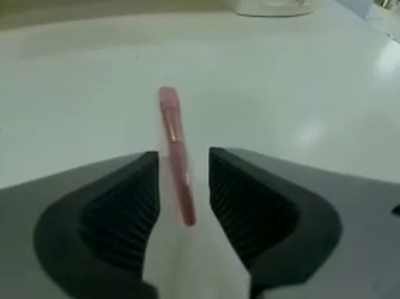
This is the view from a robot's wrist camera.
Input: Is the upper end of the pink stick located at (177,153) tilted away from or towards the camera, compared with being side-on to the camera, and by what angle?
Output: away from the camera by 31 degrees
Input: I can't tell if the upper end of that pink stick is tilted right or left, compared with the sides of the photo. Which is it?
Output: left
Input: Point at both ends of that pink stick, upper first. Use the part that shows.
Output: (167,86) and (189,226)
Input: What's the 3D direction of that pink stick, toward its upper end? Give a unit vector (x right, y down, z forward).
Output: [-0.21, -0.86, 0.47]
